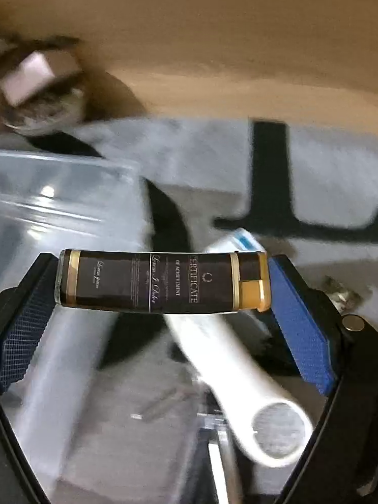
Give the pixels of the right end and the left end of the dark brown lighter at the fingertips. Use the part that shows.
<270, 281> and <55, 279>

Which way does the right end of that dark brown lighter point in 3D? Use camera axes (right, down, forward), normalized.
x=1.00, y=0.00, z=0.06

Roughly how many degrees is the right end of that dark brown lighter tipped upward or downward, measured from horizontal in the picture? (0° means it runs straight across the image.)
1° downward

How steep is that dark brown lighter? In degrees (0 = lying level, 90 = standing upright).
5°

